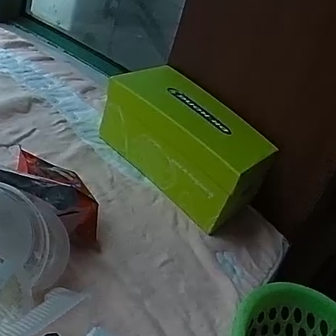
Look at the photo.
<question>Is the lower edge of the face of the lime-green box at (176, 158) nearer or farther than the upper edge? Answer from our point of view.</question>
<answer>farther</answer>
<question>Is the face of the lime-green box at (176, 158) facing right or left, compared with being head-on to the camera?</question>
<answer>left</answer>
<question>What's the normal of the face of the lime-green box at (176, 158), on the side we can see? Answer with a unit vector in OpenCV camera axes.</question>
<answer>[-0.56, 0.23, -0.79]</answer>
